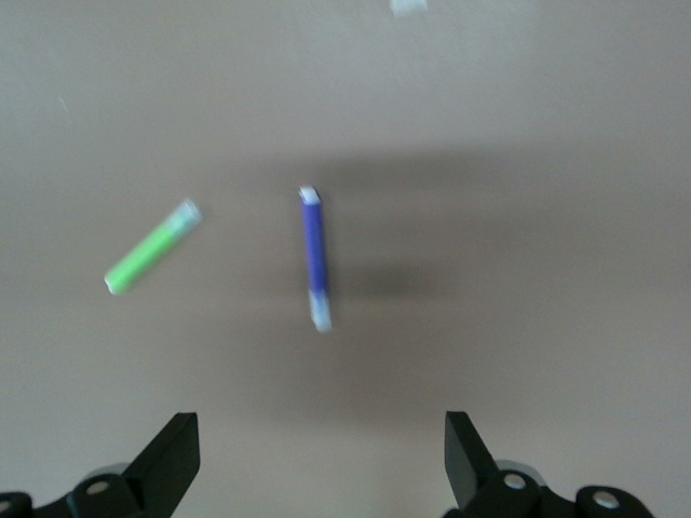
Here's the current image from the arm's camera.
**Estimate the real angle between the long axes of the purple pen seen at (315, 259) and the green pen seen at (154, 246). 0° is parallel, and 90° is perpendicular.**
53 degrees

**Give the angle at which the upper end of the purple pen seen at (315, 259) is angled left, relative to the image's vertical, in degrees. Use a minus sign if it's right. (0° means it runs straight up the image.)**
4

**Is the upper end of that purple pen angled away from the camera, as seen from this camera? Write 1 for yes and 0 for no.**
0

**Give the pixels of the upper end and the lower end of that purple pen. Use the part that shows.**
(310, 185) and (321, 332)

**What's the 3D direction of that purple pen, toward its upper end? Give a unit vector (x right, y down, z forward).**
[-0.04, -0.92, -0.39]

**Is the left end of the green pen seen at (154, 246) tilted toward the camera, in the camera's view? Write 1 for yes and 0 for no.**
0

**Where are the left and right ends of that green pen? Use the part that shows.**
(107, 289) and (197, 206)

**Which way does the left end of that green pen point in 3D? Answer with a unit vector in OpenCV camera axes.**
[-0.77, 0.55, 0.33]

